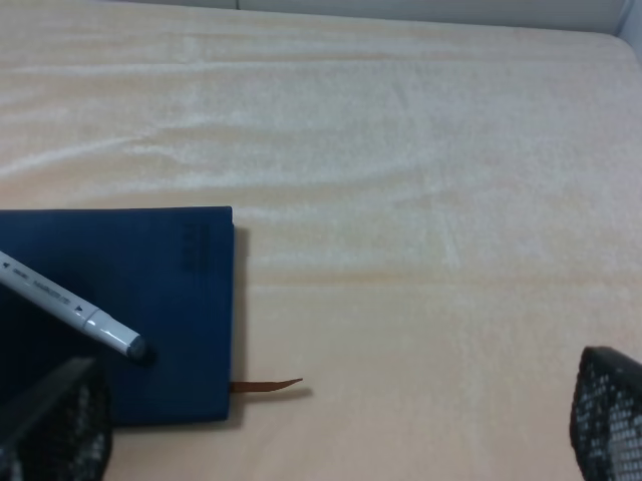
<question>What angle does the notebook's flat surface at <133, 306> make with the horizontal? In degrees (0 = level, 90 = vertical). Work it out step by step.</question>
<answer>Normal (right, down, forward): (0.06, -0.60, -0.80)
Up: (0.06, -0.62, -0.78)
Result: 1 deg</answer>
